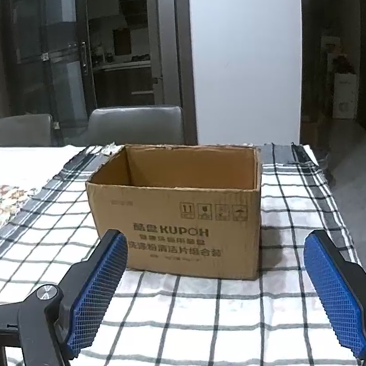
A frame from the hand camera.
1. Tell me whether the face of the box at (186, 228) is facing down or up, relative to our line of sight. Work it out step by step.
Normal (right, down, forward): (-0.23, 0.48, -0.85)
Result: down
